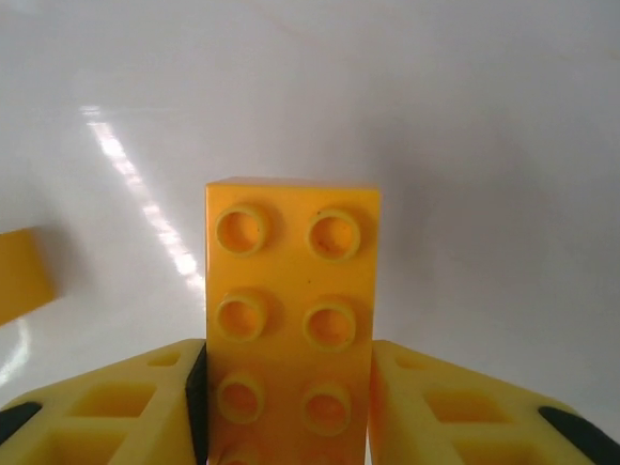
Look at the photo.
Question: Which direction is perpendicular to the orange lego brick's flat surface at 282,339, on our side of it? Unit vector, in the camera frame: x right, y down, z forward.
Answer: [0.02, 0.13, -0.99]

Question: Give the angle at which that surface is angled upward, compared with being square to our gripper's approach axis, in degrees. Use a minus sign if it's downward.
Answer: 22

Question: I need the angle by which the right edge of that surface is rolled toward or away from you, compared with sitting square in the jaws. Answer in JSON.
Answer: {"direction": "toward", "degrees": 2}

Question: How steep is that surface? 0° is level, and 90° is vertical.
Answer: 9 degrees

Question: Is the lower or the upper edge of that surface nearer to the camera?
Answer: upper

